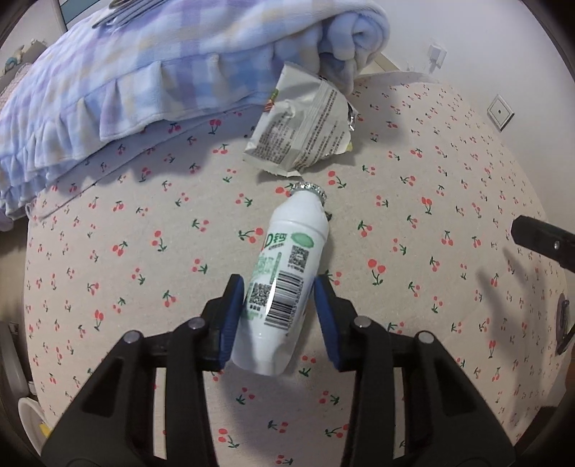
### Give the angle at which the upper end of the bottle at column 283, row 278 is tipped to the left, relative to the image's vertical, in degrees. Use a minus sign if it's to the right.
-15

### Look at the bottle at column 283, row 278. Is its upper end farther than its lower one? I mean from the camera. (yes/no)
yes

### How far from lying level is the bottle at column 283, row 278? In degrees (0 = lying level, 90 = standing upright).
1 degree

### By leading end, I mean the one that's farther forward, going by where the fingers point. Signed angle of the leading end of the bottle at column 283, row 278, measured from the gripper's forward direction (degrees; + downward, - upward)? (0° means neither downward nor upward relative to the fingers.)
-50

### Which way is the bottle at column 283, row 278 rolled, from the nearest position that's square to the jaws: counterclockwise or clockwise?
CW

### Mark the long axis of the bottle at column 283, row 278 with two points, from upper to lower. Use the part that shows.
column 308, row 182 and column 256, row 373

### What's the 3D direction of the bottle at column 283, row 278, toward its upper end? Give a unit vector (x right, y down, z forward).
x=0.24, y=-0.89, z=0.38

